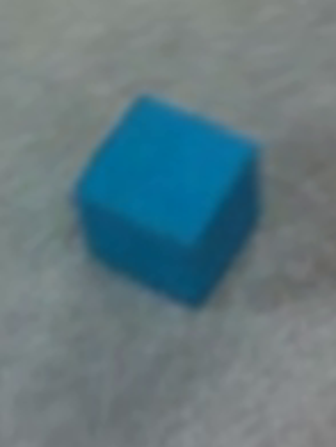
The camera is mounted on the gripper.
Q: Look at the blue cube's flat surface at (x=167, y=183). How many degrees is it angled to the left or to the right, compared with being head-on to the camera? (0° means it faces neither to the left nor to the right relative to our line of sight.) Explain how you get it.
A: Normal (right, down, forward): x=-0.08, y=-0.45, z=-0.89
Result: 5 degrees to the left.
